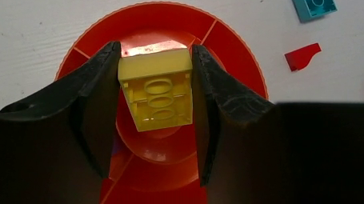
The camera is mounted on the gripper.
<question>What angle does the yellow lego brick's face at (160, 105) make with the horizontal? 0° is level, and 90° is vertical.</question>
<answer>57°.</answer>
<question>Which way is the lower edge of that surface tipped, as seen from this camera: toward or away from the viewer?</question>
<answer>Away from the viewer.</answer>
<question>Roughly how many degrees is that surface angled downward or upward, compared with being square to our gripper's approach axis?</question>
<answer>Upward by 8°.</answer>
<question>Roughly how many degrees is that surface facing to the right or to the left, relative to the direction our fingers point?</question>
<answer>To the right by 6°.</answer>
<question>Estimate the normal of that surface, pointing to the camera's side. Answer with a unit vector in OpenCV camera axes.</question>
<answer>(0.12, 0.85, -0.51)</answer>
